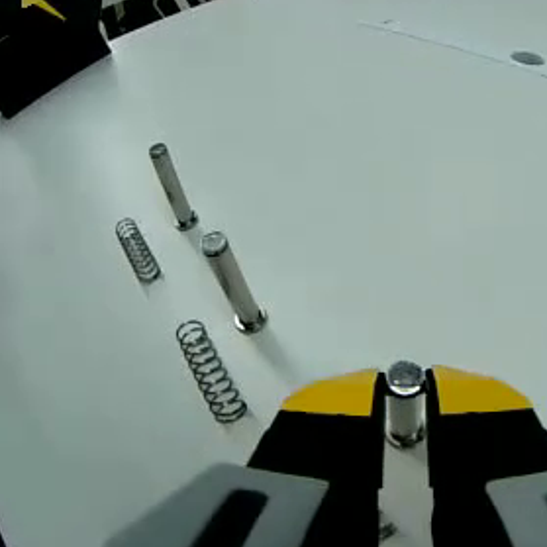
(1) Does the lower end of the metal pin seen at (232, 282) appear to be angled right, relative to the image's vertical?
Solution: Yes.
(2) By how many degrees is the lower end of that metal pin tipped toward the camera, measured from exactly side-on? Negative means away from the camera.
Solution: -49
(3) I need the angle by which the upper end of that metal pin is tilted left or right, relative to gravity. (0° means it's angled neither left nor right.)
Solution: 0 deg.
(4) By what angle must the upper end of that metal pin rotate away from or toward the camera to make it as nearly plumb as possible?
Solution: Turn it away from the camera by 1 deg.
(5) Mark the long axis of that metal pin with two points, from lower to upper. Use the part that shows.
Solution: (257, 331) and (209, 232)
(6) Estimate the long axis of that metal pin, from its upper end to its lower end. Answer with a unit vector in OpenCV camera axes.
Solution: [0.22, 0.62, 0.75]
